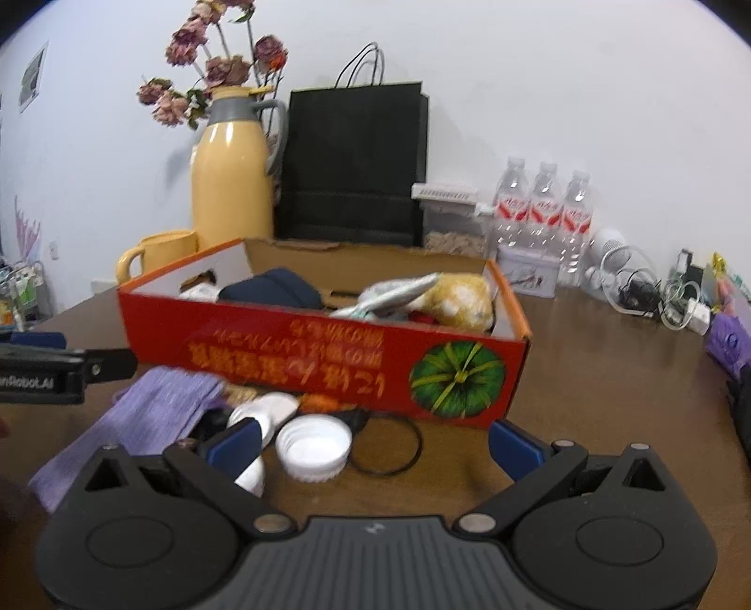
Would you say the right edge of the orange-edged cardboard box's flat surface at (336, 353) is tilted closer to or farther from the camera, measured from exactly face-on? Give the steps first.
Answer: Normal (right, down, forward): x=-0.20, y=0.38, z=-0.90
Result: Closer to the camera.
